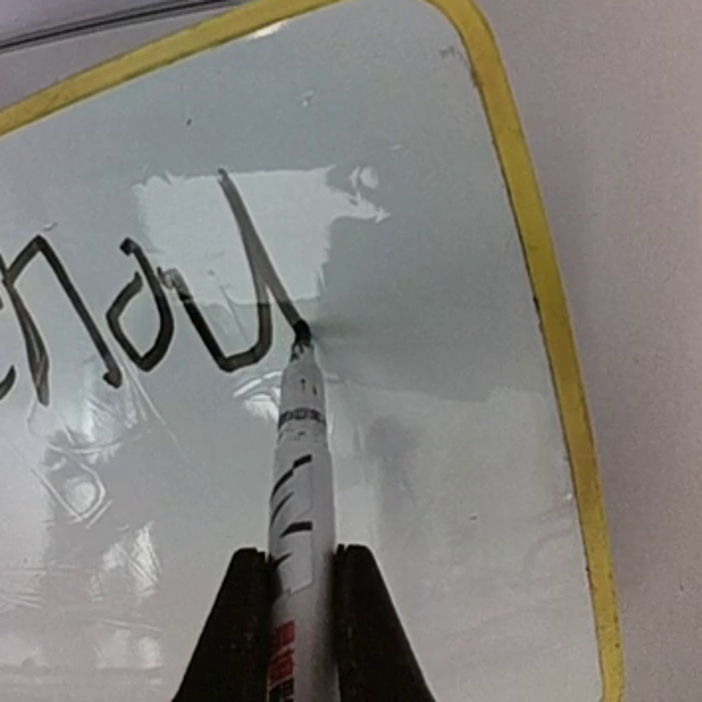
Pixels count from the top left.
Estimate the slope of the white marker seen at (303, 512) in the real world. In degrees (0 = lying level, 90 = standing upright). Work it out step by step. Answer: Ends: upper (305, 323); lower (300, 701)
Axis, lower to upper (right, down, forward): x=-0.06, y=-0.49, z=0.87
Up: x=-0.31, y=-0.47, z=-0.83
Result: 28°.
